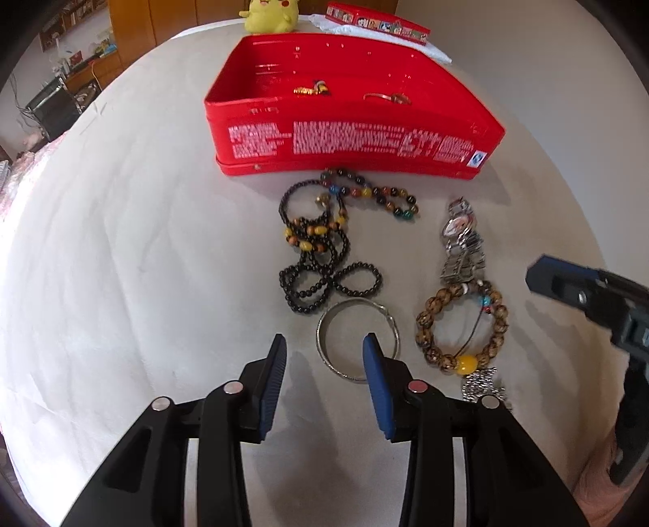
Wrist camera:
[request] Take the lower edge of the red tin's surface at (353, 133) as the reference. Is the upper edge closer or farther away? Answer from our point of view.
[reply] Closer.
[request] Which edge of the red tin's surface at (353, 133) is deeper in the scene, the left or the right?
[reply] The right edge.
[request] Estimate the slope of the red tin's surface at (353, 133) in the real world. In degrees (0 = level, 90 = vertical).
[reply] 89°.
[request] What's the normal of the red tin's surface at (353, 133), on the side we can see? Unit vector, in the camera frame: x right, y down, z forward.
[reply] [0.13, 0.90, -0.43]
